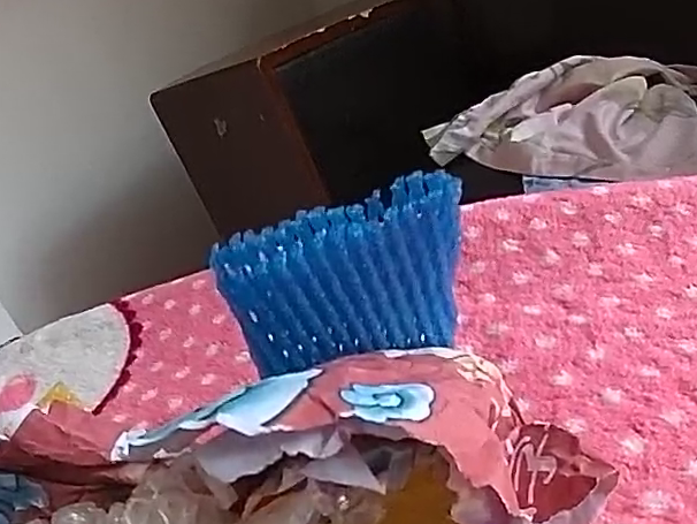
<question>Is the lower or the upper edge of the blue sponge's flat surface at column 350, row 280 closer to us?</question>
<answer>upper</answer>
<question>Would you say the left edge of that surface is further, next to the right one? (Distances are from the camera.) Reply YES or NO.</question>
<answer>NO</answer>
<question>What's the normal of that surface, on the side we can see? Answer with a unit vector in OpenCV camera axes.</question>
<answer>(0.37, 0.56, -0.74)</answer>
